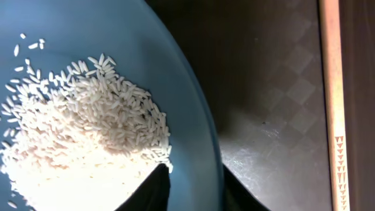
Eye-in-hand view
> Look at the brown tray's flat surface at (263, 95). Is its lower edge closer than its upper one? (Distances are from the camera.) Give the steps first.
Normal (right, down, forward): [-0.08, 0.19, -0.98]
Result: no
